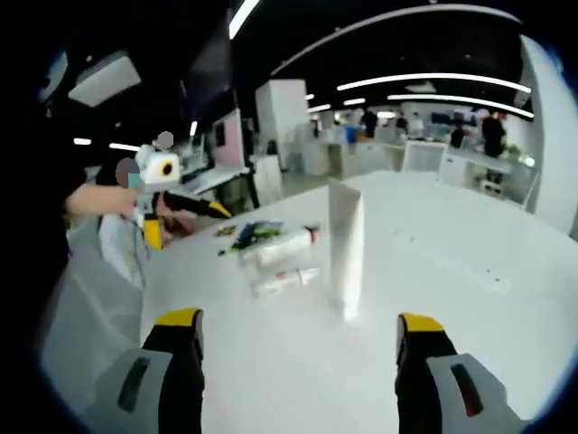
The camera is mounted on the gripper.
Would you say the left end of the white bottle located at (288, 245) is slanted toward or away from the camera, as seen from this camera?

Toward

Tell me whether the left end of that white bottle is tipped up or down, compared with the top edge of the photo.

Down

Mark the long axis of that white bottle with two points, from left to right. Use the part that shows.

(256, 259) and (320, 230)

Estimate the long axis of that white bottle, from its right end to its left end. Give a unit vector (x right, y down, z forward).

x=-0.85, y=0.32, z=-0.41

